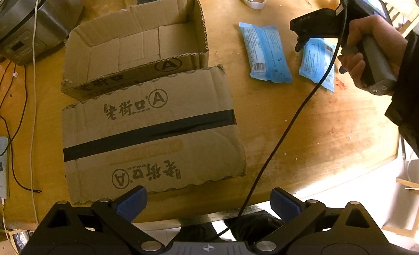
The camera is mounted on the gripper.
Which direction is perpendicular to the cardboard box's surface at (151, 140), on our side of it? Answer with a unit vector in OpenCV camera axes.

x=0.02, y=-0.18, z=-0.98

